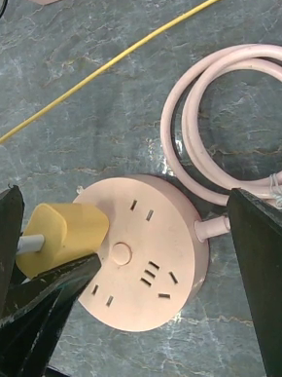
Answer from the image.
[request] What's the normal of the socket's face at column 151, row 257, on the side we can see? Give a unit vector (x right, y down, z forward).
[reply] (-0.43, 0.09, -0.90)
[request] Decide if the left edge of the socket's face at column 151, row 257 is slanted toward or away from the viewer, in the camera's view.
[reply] Away
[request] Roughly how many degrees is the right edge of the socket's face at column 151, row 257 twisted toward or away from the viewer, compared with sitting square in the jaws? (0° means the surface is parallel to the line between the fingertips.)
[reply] 27° toward
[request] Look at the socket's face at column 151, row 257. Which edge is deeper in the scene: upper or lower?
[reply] Lower
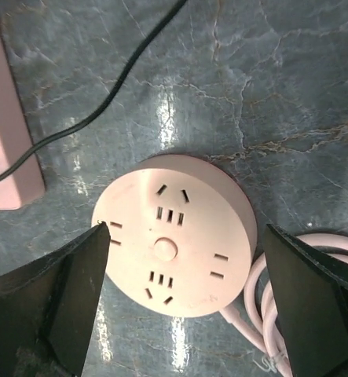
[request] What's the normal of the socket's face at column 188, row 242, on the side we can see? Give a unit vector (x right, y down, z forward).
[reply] (-0.34, 0.34, -0.88)
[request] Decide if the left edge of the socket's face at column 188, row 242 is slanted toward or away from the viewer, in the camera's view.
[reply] Away
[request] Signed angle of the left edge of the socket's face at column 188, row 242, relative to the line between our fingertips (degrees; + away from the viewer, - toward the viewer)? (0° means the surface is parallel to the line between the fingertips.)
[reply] 17
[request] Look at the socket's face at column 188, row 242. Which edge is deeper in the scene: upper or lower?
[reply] Lower
